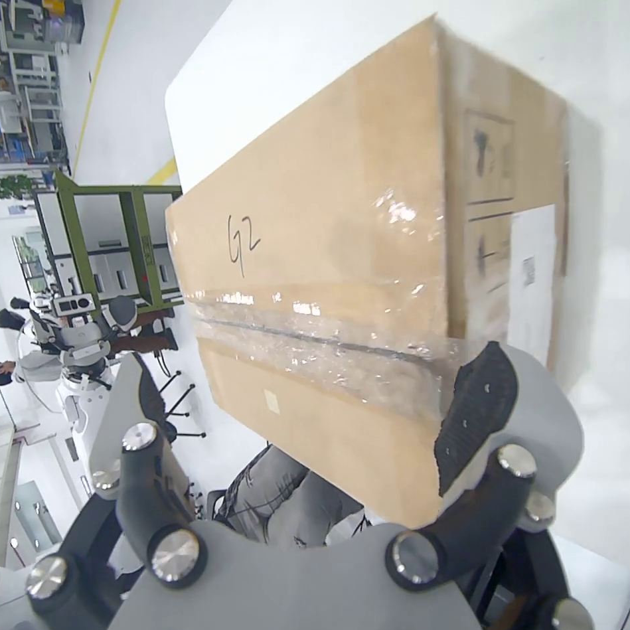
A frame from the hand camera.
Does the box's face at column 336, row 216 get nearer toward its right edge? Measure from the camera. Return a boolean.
True

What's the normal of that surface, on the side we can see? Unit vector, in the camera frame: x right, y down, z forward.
[-0.75, 0.25, -0.62]

